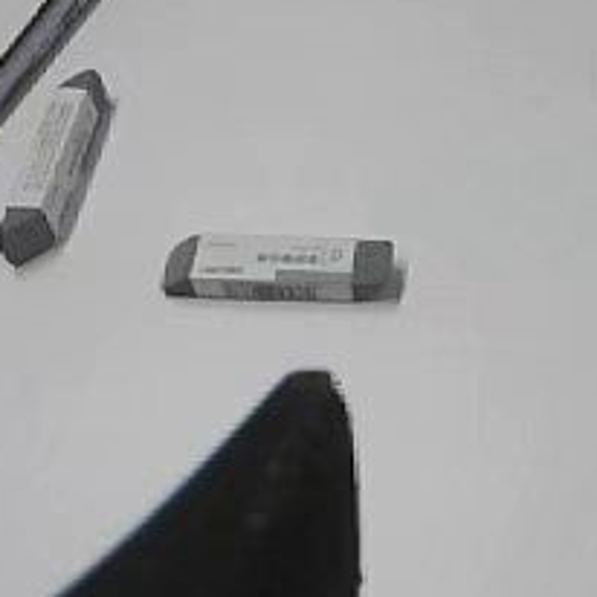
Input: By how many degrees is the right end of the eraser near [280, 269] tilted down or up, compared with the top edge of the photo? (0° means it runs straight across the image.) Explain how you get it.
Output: Ends: right [392, 271]; left [163, 266]
Result: 1° down
